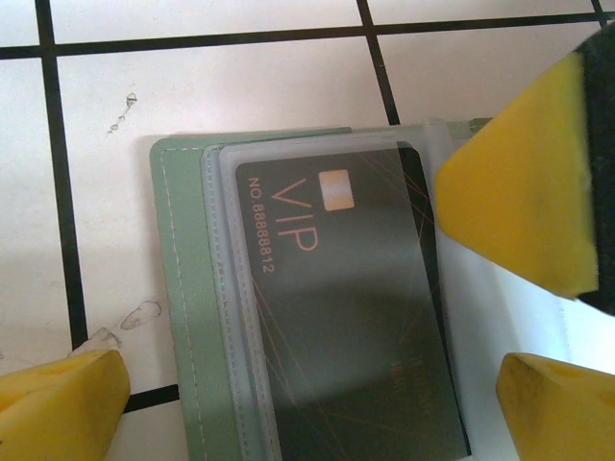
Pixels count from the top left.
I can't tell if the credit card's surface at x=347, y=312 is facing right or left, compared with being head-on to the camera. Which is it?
right
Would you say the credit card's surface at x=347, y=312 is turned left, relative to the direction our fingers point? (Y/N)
N
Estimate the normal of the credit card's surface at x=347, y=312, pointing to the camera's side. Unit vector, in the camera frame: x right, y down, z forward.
x=0.20, y=-0.19, z=-0.96
